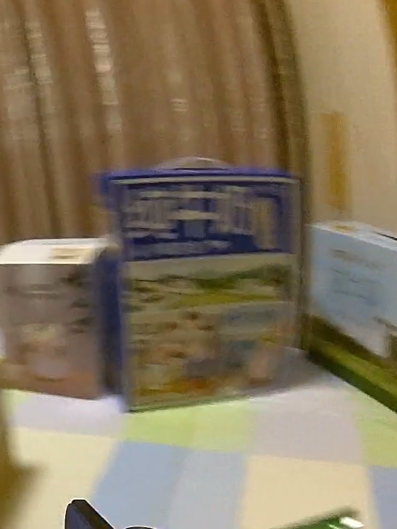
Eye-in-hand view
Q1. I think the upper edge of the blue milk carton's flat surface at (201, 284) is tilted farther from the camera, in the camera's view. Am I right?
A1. No

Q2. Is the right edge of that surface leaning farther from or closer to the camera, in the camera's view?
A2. Farther from the camera

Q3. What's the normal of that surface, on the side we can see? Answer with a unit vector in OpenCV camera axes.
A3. (0.37, 0.23, -0.90)

